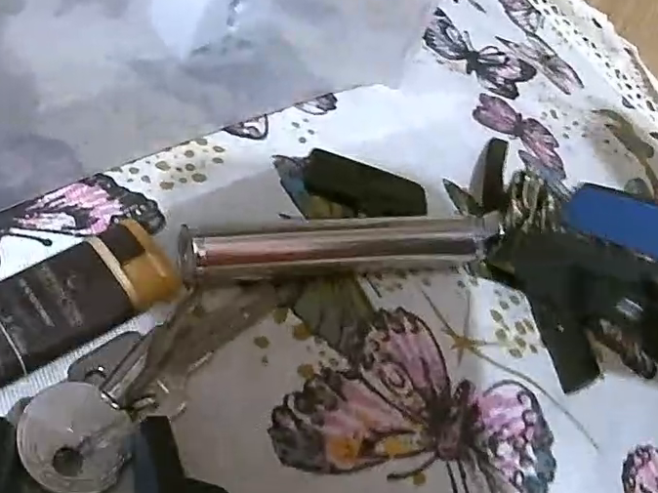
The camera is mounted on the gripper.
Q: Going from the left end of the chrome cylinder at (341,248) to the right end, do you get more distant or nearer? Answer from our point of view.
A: More distant.
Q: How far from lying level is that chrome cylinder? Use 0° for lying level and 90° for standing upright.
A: 0°.
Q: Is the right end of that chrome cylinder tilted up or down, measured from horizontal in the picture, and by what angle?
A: 4° up.
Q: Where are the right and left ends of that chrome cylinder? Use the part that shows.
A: (502,236) and (178,260)
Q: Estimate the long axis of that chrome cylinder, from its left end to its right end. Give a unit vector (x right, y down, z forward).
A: x=0.85, y=-0.07, z=0.52
